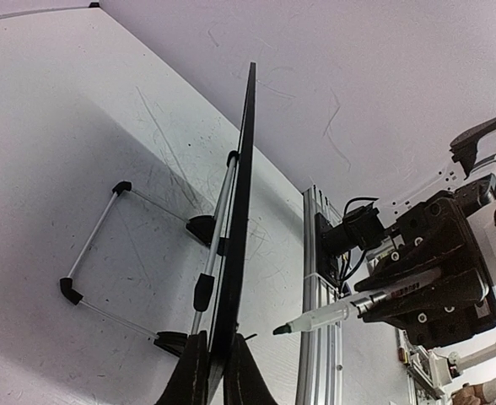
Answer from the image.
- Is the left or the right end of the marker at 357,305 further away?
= The right end
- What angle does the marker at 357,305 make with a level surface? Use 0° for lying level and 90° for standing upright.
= 30 deg
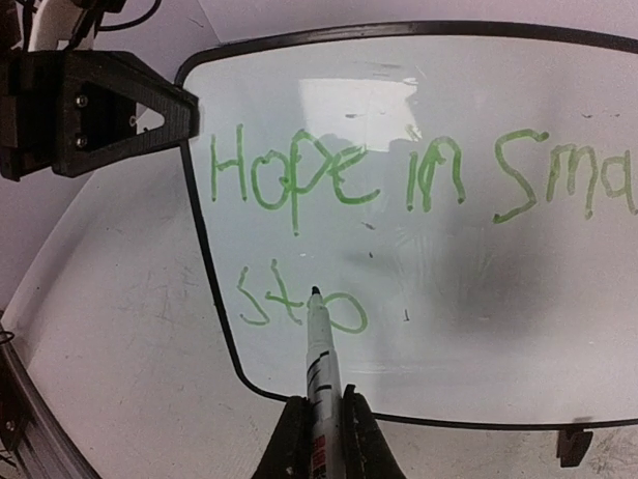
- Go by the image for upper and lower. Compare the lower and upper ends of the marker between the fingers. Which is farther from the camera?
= The upper end
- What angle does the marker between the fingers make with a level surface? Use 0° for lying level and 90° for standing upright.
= 31 deg
